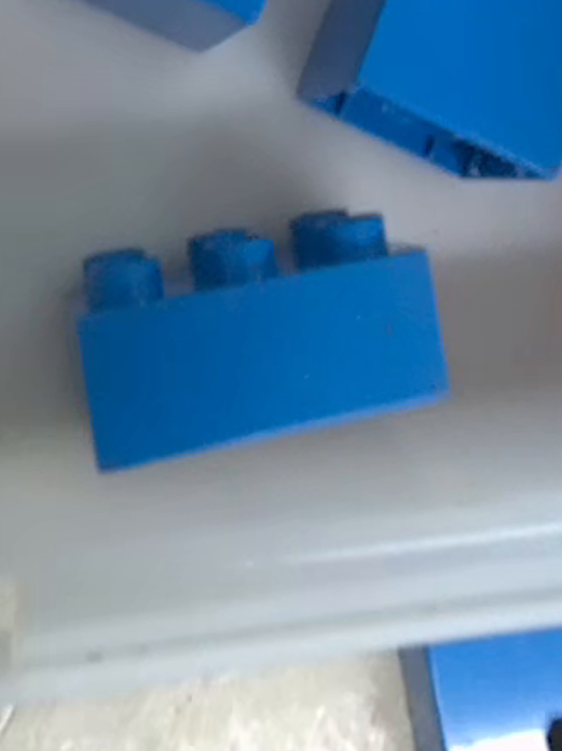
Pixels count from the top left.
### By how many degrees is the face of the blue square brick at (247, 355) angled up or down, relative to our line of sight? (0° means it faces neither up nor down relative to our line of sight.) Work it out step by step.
Normal (right, down, forward): (0.21, 0.18, -0.96)
Result: Down by 10°

